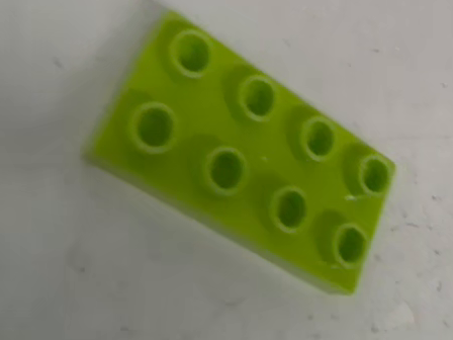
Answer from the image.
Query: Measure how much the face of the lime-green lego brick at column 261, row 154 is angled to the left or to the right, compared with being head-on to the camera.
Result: 27 degrees right
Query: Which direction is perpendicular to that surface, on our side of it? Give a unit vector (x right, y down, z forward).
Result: (0.40, -0.09, -0.91)
